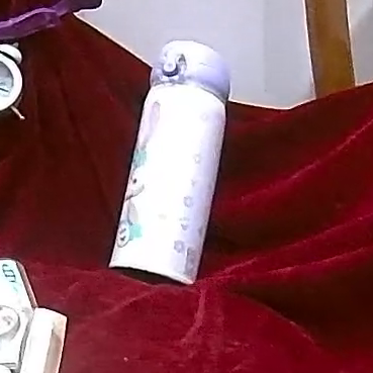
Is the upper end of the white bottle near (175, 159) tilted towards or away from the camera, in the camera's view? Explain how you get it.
Ends: upper (193, 42); lower (152, 278)
Axis, lower to upper (right, down, forward): x=0.20, y=-0.93, z=0.30
Result: Away
